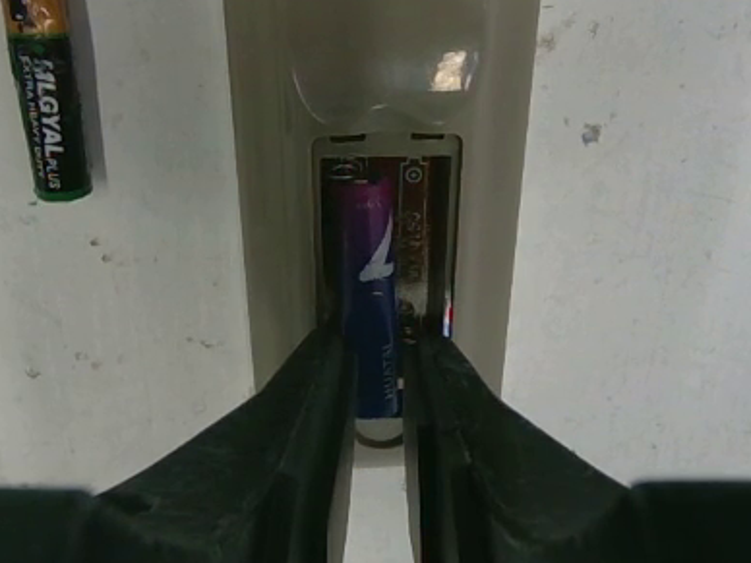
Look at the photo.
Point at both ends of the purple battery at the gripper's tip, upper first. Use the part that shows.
[364, 181] and [377, 418]

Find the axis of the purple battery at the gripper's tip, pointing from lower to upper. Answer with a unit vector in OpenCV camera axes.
x=-0.05, y=-0.88, z=-0.46

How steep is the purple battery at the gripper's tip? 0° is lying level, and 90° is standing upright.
4°.

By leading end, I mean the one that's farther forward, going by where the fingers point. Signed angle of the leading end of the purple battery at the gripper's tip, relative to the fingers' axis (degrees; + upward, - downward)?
66

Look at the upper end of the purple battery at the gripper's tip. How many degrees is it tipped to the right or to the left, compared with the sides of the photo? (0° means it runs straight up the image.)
Left by 3°.

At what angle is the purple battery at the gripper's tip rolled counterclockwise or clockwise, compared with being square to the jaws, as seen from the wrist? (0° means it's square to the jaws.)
CCW by 3°.

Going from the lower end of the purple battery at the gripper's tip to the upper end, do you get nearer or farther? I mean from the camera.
Nearer.

